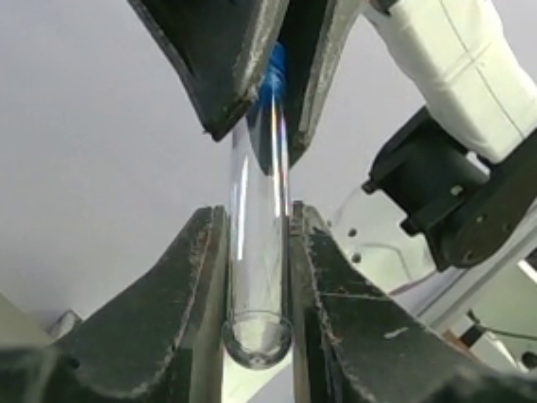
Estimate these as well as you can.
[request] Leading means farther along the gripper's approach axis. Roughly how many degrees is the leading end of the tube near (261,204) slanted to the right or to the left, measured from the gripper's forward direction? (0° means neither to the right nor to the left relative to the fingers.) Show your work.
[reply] Ends: upper (269,45); lower (253,368)
Axis, lower to upper (right, down, forward): (0.03, -0.66, 0.75)
Fingers: (0.00, -0.82, 0.57)
Result: Right by 2°.
